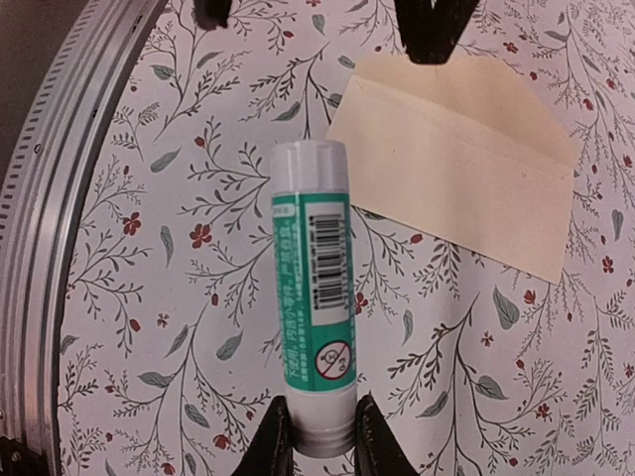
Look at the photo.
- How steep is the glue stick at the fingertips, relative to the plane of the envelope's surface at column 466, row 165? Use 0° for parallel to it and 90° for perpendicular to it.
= 14 degrees.
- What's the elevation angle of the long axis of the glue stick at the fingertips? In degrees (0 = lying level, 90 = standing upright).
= 13 degrees.
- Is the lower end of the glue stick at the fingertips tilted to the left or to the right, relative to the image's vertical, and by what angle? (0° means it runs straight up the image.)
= To the right by 2 degrees.
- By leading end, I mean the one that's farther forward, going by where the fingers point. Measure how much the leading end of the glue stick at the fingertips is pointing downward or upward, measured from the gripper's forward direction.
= Upward by 67 degrees.
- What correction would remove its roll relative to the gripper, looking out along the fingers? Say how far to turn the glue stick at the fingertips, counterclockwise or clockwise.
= Turn it clockwise by 1 degree.
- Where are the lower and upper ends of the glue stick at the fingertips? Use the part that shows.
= column 323, row 457 and column 311, row 140
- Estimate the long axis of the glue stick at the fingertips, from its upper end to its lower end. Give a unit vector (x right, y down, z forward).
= x=0.04, y=1.00, z=0.04
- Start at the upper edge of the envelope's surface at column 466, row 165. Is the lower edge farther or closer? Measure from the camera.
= Closer.
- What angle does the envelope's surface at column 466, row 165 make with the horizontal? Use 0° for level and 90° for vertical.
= 0 degrees.
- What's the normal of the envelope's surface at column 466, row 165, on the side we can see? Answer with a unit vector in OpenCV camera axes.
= x=-0.02, y=-0.20, z=-0.98
